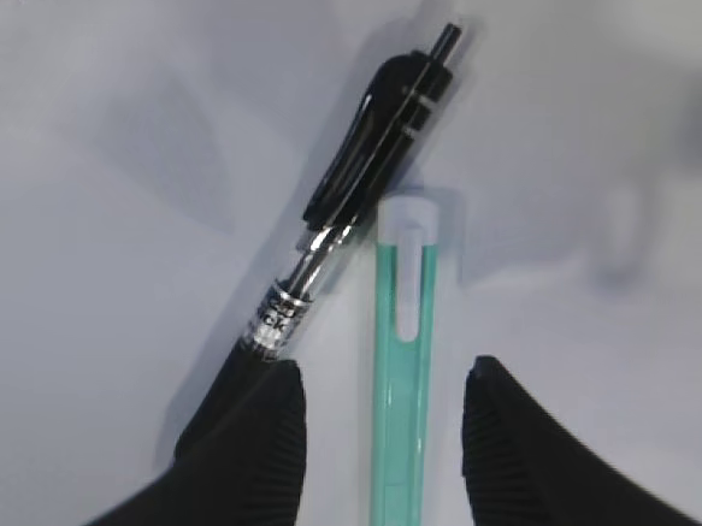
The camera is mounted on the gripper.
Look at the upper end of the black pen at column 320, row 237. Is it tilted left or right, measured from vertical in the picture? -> Right
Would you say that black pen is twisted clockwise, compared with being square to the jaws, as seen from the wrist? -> Yes
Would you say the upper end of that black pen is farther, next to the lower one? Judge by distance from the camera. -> No
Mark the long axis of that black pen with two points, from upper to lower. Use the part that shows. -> column 449, row 21 and column 186, row 461
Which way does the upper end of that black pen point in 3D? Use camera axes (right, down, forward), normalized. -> (0.51, -0.82, -0.26)
